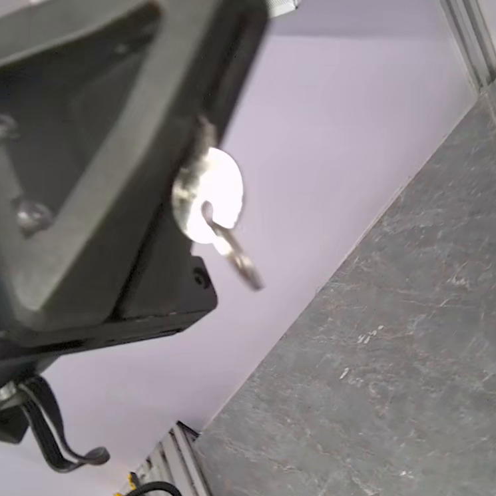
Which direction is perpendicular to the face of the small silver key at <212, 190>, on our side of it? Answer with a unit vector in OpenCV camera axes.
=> x=-0.47, y=-0.01, z=-0.88
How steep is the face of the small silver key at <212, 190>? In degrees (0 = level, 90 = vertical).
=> 50 deg
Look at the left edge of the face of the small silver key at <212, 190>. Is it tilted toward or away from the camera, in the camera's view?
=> away
